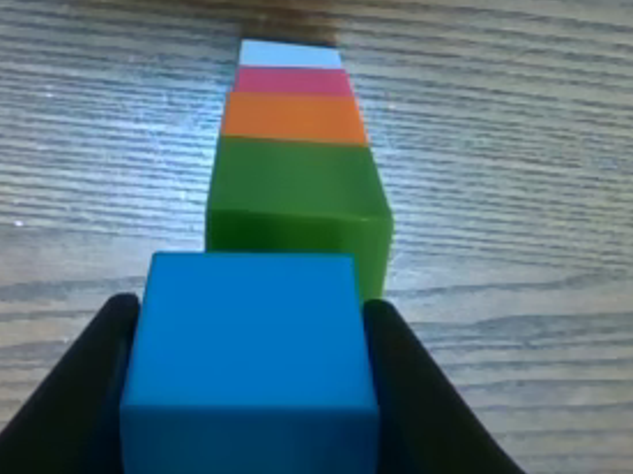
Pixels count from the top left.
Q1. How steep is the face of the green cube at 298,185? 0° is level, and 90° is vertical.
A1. 85 degrees

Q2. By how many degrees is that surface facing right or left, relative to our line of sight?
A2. right by 6 degrees

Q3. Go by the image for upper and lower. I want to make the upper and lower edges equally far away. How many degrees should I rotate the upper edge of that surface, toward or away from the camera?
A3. turn it toward the camera by 61 degrees

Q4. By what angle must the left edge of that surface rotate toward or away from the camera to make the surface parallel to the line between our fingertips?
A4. 0 degrees

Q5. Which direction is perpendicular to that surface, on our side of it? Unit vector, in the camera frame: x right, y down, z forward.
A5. [0.06, -0.84, -0.54]

